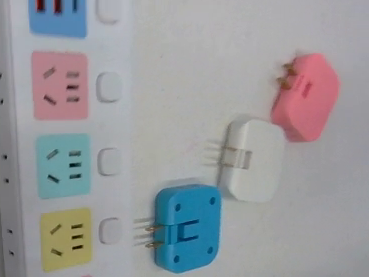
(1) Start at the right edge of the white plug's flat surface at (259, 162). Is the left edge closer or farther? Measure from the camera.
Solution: closer
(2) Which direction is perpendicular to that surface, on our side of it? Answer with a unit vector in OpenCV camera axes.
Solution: [0.69, 0.01, -0.72]
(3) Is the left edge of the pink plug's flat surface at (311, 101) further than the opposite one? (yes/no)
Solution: no
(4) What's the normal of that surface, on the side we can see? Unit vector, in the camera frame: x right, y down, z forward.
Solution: [0.69, 0.01, -0.72]
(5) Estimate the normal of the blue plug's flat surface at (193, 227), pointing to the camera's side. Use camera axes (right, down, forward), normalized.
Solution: [0.70, 0.01, -0.71]
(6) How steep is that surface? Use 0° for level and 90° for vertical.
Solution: 1°
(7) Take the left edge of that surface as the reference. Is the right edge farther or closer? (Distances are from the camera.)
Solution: farther
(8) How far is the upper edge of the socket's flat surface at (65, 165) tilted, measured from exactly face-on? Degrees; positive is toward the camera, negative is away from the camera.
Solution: 3
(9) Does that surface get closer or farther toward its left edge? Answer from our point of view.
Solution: closer
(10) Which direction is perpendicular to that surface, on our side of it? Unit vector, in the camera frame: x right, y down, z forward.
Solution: [0.72, 0.01, -0.69]
